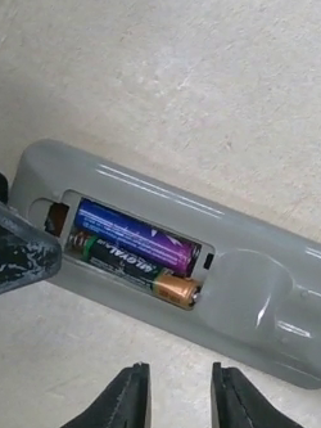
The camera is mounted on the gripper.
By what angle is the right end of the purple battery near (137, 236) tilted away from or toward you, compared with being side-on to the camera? toward by 13°
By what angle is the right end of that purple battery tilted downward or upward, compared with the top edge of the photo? down by 25°
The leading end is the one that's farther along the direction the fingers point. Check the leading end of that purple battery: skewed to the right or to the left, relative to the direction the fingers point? left
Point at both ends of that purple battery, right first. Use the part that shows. (195, 263) and (77, 209)
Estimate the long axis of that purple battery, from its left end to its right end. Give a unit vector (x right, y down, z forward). (0.89, 0.40, -0.20)
